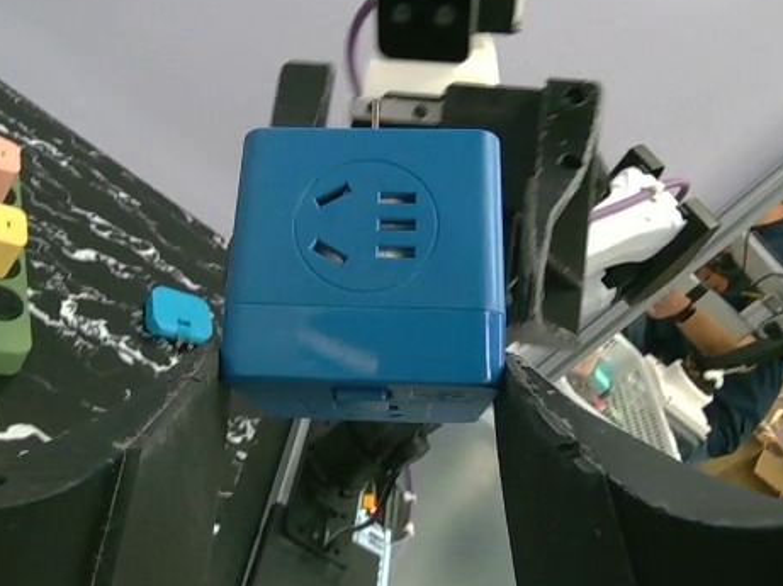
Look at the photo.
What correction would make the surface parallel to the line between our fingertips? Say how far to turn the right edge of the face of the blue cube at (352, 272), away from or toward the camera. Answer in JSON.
{"turn": "away", "degrees": 4}
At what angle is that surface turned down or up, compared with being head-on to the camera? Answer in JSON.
{"direction": "up", "degrees": 18}
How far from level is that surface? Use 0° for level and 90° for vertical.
55 deg
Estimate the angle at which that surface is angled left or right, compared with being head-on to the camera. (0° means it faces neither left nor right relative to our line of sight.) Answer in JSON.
{"direction": "left", "degrees": 5}
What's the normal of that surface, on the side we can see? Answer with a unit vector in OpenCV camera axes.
x=-0.03, y=-0.29, z=-0.96
